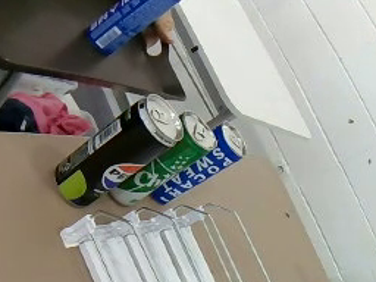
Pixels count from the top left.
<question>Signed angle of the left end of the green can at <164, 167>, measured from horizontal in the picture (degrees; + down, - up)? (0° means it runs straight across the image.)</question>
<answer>37</answer>
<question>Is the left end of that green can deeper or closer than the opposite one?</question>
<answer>Deeper.</answer>
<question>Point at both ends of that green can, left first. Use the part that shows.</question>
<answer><117, 203> and <212, 131></answer>
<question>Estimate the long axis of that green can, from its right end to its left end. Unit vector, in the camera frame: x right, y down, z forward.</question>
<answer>x=-0.72, y=0.54, z=0.45</answer>
